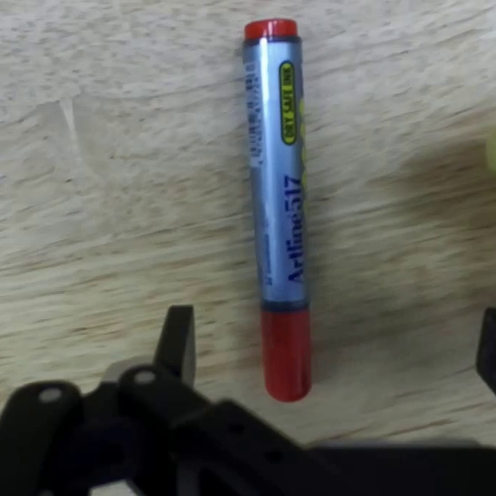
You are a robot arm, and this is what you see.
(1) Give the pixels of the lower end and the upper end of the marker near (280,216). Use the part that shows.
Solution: (290,401) and (270,19)
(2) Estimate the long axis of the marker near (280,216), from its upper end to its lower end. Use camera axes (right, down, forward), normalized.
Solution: x=0.07, y=0.96, z=0.26
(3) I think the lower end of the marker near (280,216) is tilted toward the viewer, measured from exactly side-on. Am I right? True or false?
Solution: False
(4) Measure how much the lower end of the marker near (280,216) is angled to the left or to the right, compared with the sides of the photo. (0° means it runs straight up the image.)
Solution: Right by 3 degrees
